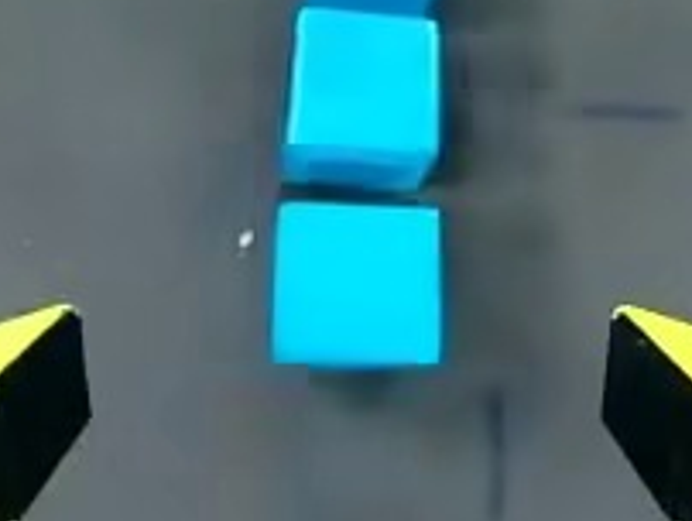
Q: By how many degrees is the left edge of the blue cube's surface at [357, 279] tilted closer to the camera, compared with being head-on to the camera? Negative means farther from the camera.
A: 8
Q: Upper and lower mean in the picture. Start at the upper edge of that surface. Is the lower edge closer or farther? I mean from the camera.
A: closer
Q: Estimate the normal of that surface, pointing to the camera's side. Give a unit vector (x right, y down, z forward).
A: (0.12, -0.19, -0.97)
